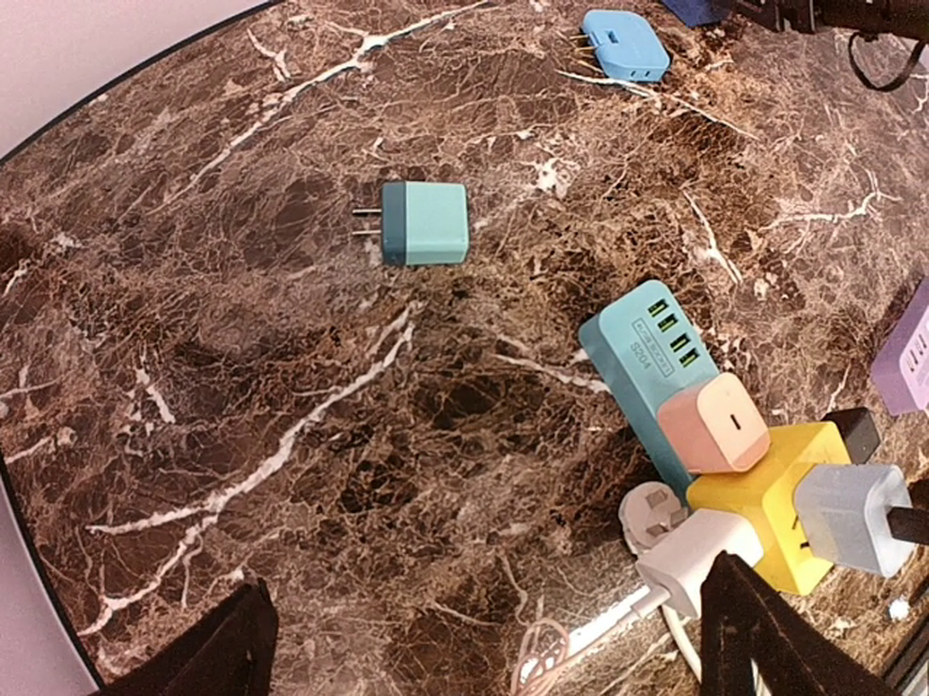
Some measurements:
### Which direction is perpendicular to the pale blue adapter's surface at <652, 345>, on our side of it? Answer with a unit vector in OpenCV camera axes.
(0.11, -0.22, -0.97)

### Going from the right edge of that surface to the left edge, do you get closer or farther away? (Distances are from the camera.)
Closer

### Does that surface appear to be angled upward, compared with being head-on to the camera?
Yes

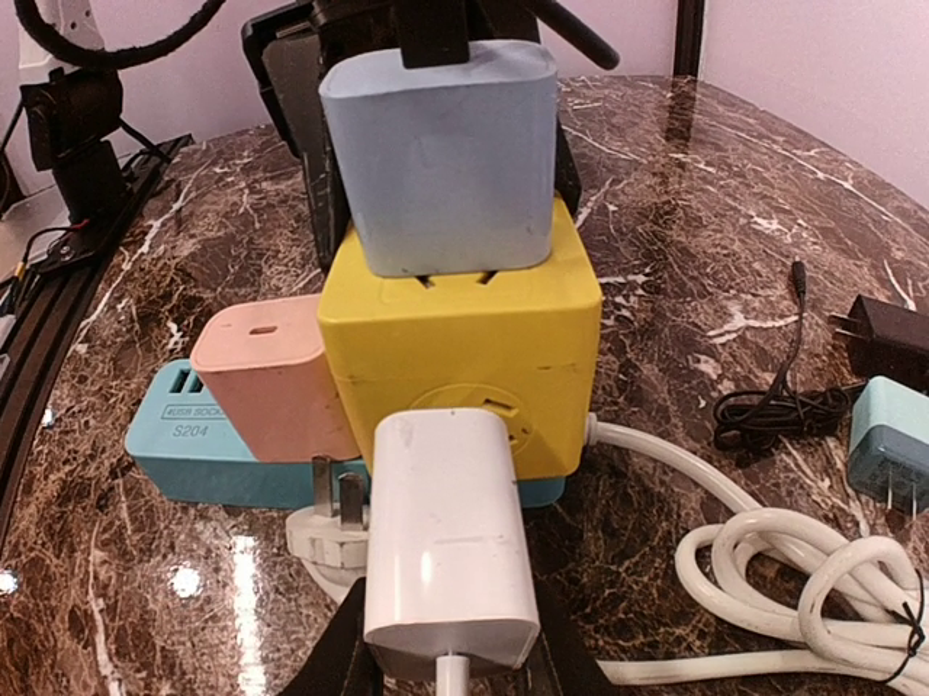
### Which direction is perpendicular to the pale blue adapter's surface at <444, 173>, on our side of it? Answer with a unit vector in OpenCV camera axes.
(0.02, 0.69, -0.72)

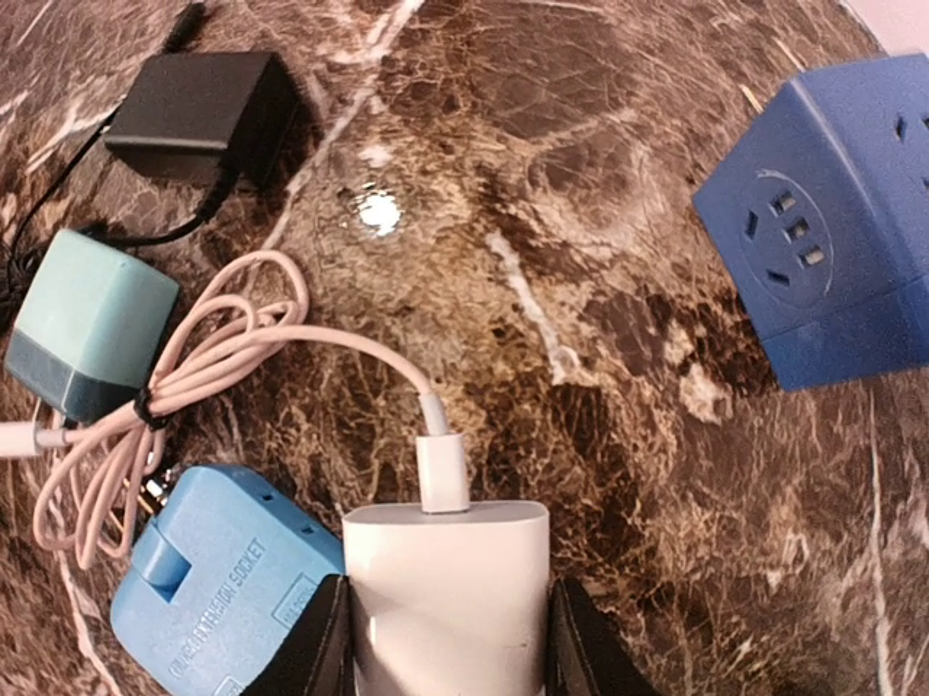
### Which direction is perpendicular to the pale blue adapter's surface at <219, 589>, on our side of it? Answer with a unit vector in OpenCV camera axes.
(-0.01, -0.20, -0.98)

